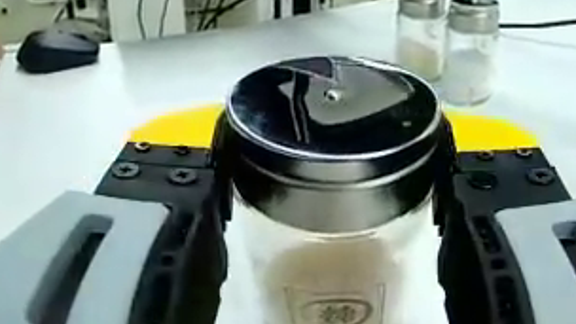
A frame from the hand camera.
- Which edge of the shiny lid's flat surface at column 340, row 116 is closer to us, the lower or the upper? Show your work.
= Normal (right, down, forward): [-0.03, -0.69, -0.72]
Result: lower
